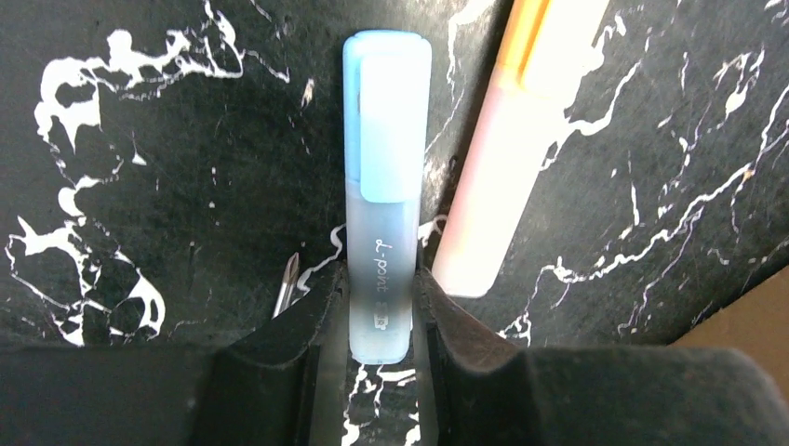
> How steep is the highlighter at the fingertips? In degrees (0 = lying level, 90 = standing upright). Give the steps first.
Ends: lower (374, 364); upper (392, 30)
Axis, upper to lower (right, down, forward): [-0.06, 0.86, 0.50]
Up: [0.11, 0.48, -0.87]
Result: 1 degree.
